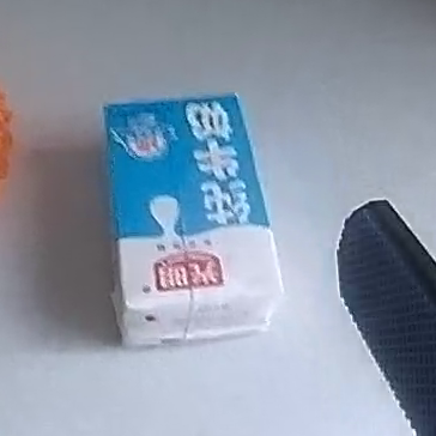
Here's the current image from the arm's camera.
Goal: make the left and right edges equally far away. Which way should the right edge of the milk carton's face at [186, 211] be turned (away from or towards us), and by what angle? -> turn it 5° towards us
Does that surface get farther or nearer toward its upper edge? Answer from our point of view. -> farther
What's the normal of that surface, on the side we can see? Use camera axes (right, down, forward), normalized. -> (0.10, -0.54, -0.83)
